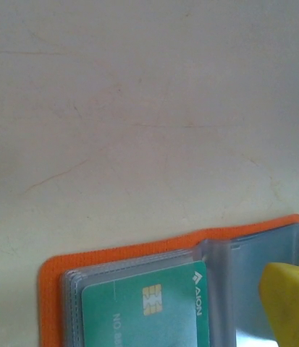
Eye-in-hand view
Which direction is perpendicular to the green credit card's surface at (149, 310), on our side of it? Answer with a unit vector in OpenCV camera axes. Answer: x=0.50, y=0.01, z=-0.86
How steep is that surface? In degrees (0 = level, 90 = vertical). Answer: 2 degrees
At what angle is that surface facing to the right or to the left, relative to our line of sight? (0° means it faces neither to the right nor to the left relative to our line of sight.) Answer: 32 degrees right
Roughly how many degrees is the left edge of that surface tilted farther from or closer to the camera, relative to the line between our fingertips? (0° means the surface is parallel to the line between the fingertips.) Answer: 24 degrees closer
